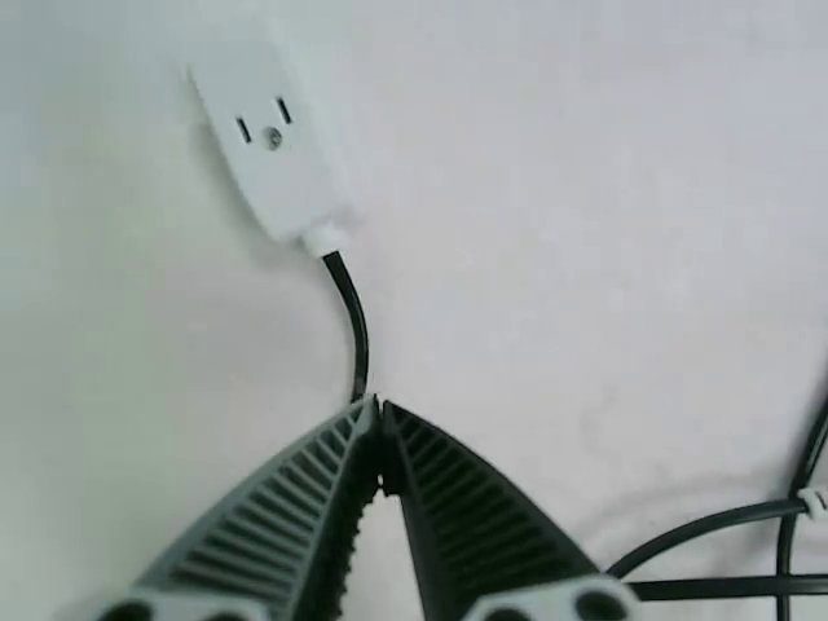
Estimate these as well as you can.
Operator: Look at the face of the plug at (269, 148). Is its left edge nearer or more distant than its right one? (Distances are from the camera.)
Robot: more distant
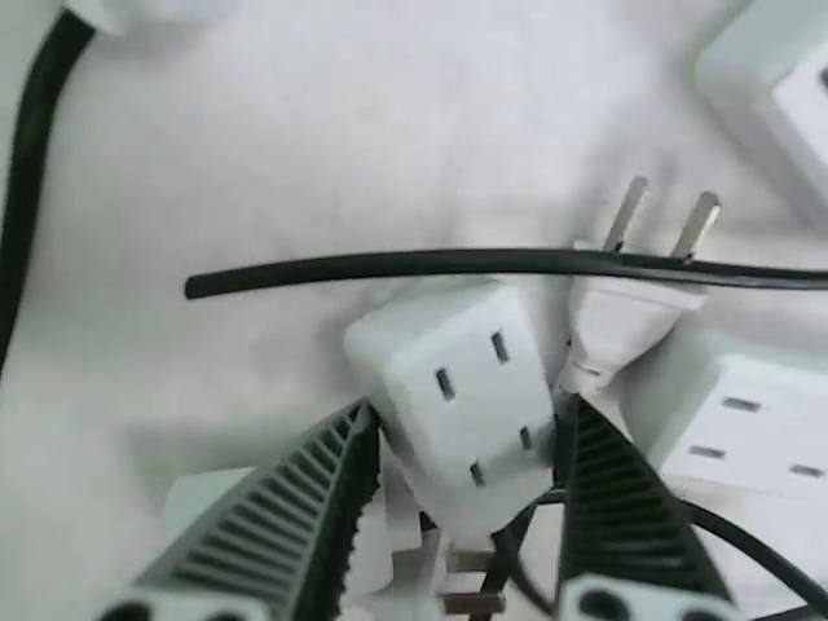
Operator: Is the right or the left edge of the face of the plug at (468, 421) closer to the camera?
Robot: the left edge
